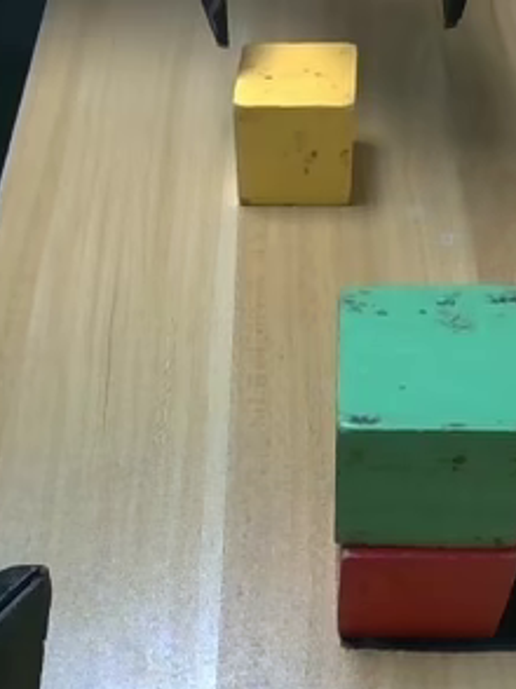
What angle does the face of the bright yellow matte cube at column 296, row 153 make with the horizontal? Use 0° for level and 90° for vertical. 88°.
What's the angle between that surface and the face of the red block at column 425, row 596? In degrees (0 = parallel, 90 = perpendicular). 2°.
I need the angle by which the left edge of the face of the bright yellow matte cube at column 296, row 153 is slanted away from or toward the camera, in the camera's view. Away by 3°.
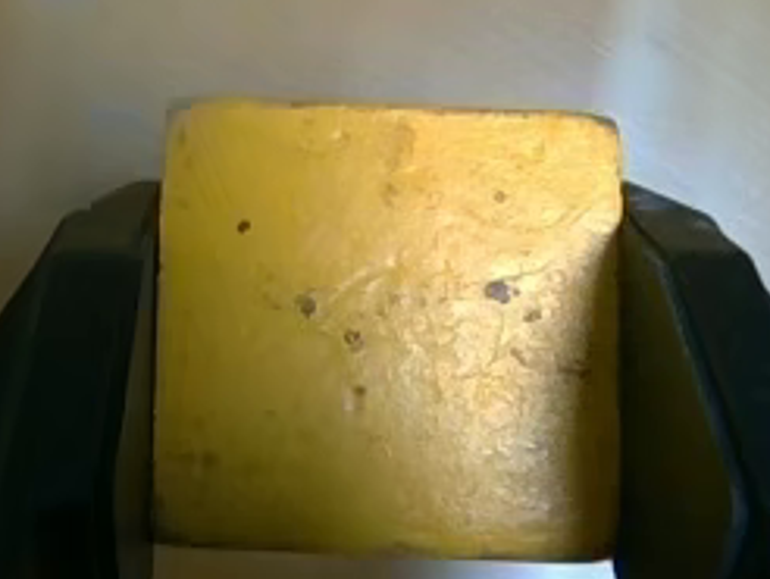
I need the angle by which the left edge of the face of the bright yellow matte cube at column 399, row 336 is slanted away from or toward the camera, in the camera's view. Toward by 5°.
